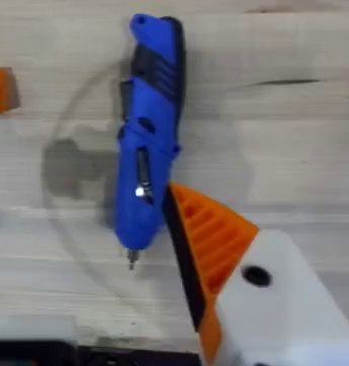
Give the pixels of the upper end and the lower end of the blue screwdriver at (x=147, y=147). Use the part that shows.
(x=163, y=15) and (x=133, y=270)

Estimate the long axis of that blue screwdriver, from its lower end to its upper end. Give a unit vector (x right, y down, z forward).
x=0.13, y=-0.98, z=-0.14

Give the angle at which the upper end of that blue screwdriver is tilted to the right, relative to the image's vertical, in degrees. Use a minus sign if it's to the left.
7

